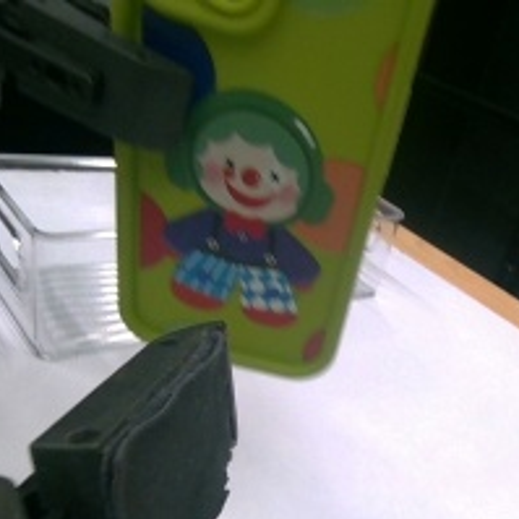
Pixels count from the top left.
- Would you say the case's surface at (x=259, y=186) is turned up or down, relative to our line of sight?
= down
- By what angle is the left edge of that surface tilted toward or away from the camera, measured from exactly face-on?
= away from the camera by 16°
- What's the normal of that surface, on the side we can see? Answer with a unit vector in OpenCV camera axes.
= [-0.25, 0.47, -0.85]
